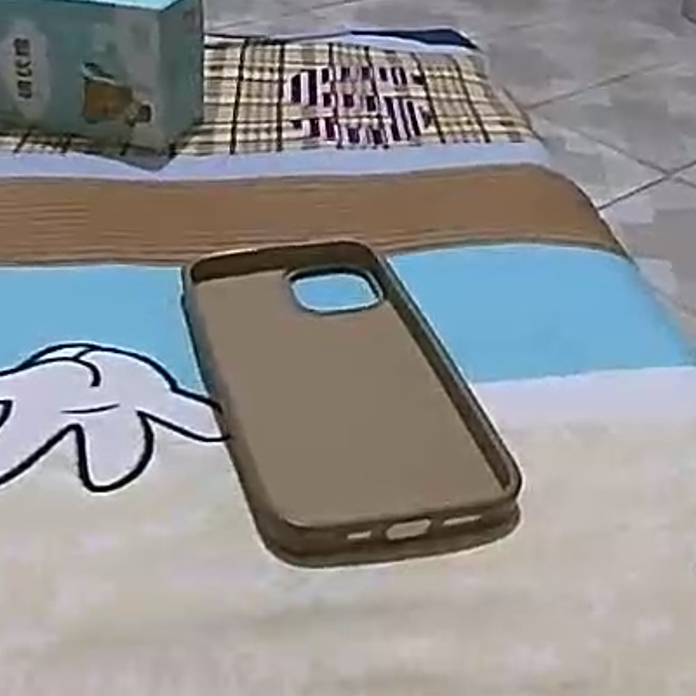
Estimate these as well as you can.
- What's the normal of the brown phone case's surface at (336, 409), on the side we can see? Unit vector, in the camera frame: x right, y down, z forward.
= x=0.08, y=-0.83, z=-0.56
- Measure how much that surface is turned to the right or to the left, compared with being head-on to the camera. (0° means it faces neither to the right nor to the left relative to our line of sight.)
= 7° to the right
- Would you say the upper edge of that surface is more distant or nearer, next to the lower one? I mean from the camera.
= more distant
